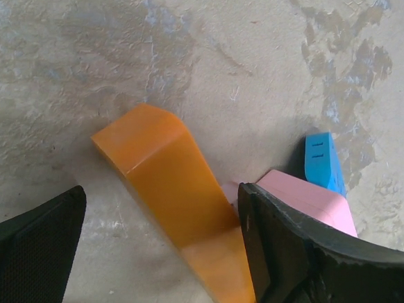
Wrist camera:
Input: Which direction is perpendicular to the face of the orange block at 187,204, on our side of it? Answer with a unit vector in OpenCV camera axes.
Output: (0.51, 0.30, -0.81)
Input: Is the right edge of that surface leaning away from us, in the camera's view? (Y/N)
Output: Y
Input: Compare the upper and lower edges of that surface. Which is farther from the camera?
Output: Lower
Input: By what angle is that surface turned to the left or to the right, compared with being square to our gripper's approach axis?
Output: 30 deg right
